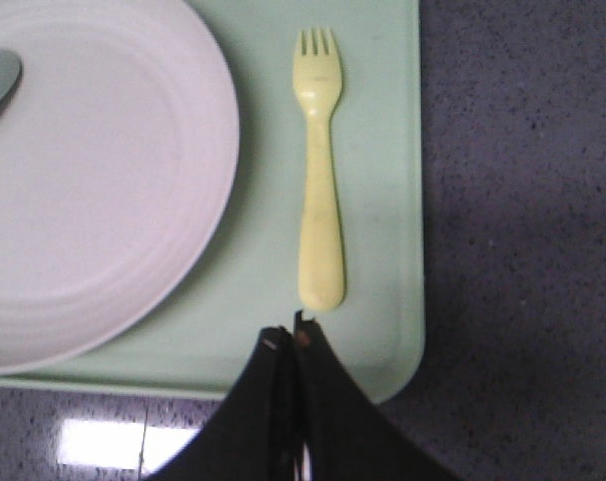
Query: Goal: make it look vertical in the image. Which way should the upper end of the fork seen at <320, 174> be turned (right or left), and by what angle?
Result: turn it 2 degrees right
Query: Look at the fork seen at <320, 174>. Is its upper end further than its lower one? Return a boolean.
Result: true
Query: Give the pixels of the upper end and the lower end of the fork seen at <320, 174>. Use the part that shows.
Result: <315, 29> and <324, 310>
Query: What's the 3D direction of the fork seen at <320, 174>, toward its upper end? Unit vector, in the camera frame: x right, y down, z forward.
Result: x=-0.02, y=-0.97, z=0.23
